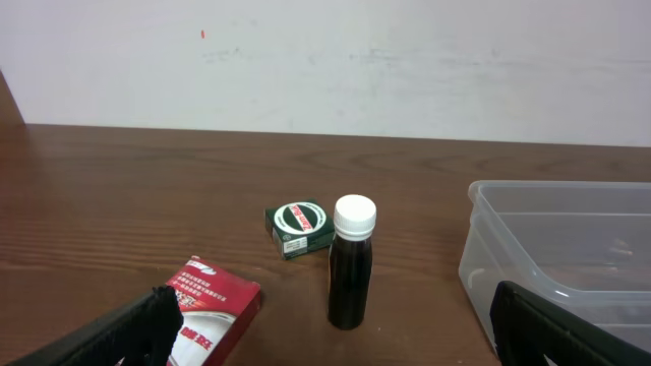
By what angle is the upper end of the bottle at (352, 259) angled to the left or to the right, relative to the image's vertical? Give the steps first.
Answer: Ends: upper (357, 195); lower (346, 329)
Result: to the right by 5°
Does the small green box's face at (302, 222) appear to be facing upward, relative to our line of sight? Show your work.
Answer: Normal (right, down, forward): [0.08, -0.80, -0.59]
Result: yes
